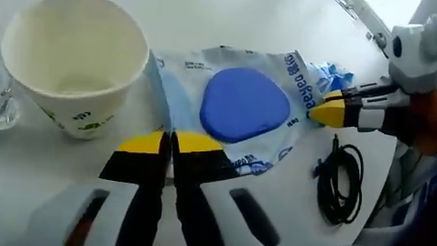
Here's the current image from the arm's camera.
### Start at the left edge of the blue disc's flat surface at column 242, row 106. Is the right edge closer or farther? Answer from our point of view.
Farther

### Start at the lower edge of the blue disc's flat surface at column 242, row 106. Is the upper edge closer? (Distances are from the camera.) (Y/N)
N

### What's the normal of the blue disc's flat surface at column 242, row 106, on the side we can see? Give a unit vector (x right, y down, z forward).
[0.47, -0.34, -0.82]

